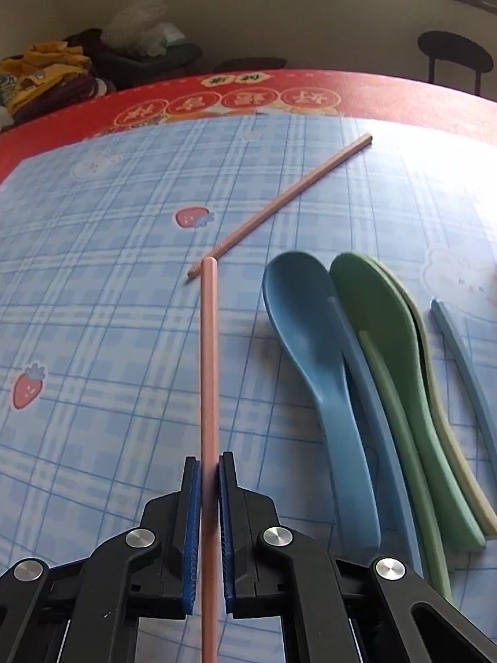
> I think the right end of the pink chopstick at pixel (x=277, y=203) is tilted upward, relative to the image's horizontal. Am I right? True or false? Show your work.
Ends: right (x=372, y=136); left (x=186, y=278)
Result: true
